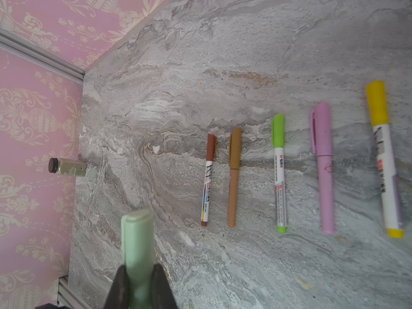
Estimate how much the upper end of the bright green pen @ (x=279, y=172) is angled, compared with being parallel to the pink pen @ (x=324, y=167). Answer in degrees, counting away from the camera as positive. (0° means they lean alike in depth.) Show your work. Ends: upper (x=277, y=114); lower (x=281, y=232)
Axis, lower to upper (right, down, forward): [0.00, -0.98, 0.18]
Other ends: upper (x=318, y=102); lower (x=330, y=234)
Other axis, lower to upper: [-0.03, -0.98, 0.19]
Result: 0
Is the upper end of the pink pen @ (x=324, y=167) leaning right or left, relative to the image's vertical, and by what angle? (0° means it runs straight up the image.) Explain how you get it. Ends: upper (x=318, y=102); lower (x=330, y=234)
Result: left by 5 deg
